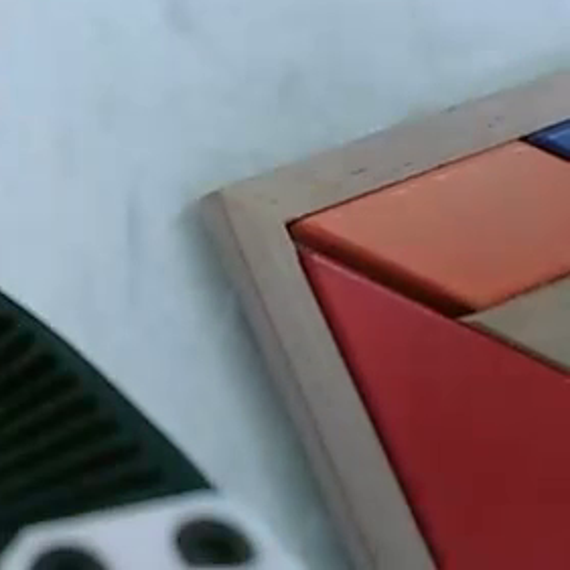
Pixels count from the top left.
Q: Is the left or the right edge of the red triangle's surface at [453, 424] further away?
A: the right edge
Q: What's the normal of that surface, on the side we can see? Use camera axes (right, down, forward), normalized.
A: (0.41, -0.10, -0.91)
